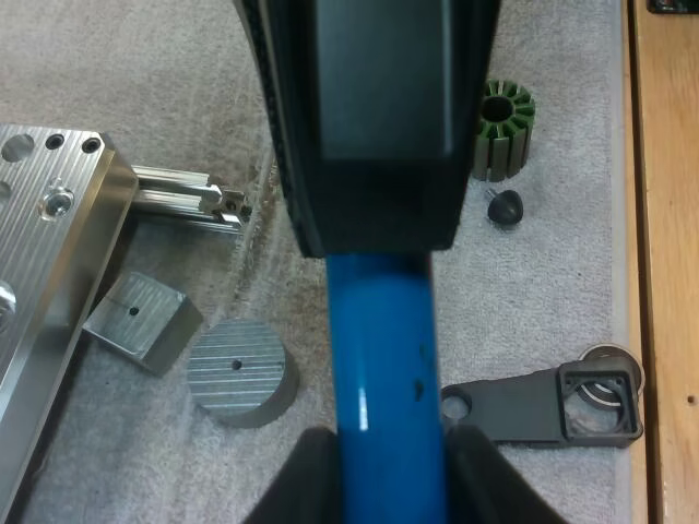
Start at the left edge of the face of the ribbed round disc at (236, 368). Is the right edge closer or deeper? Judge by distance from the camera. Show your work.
Normal (right, down, forward): x=-0.14, y=-0.46, z=-0.88
Result: closer
